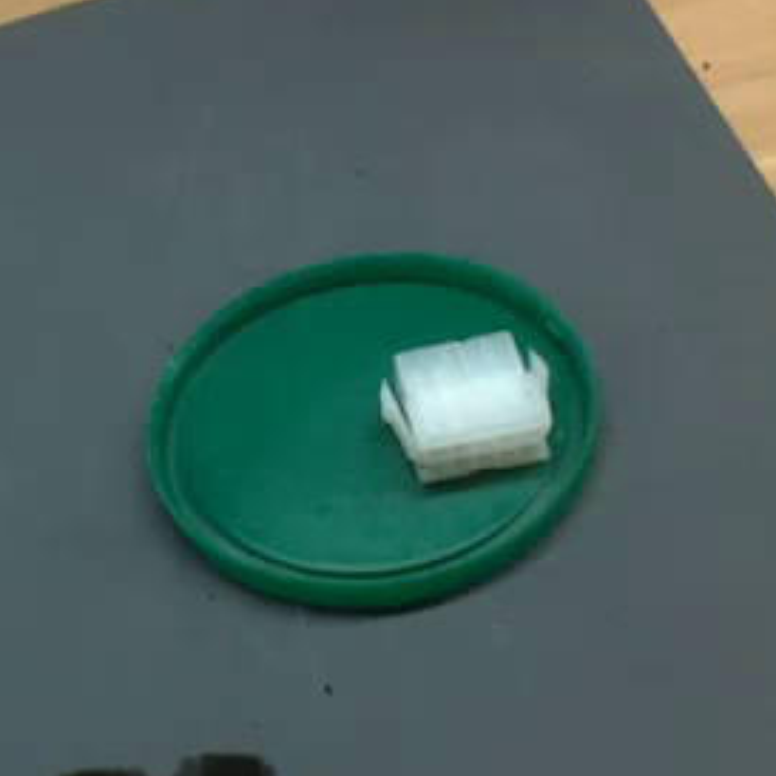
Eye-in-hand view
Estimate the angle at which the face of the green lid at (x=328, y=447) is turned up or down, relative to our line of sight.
up by 41 deg

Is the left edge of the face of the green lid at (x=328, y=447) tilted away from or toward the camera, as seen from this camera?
away

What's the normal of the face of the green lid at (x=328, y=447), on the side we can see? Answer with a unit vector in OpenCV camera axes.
[-0.15, -0.67, -0.72]

